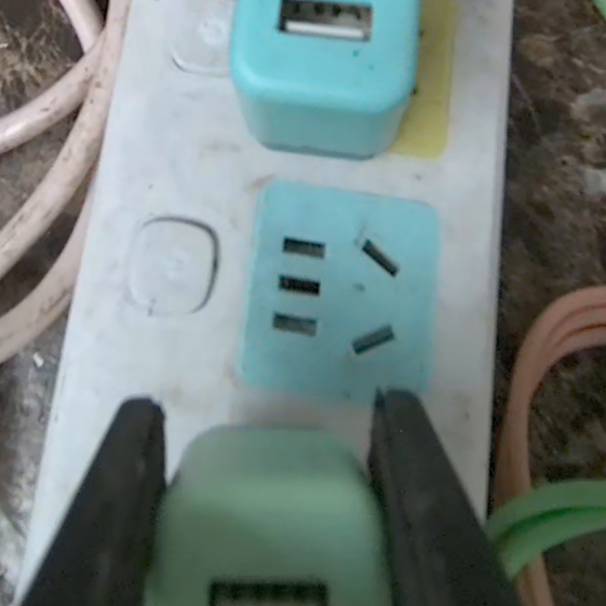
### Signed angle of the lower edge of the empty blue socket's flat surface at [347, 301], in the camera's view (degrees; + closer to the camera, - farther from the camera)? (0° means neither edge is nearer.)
-3

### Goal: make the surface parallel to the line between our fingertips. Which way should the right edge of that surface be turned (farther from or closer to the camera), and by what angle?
turn it 4 degrees farther from the camera

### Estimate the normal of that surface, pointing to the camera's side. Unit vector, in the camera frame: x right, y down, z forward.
x=-0.01, y=0.06, z=-1.00

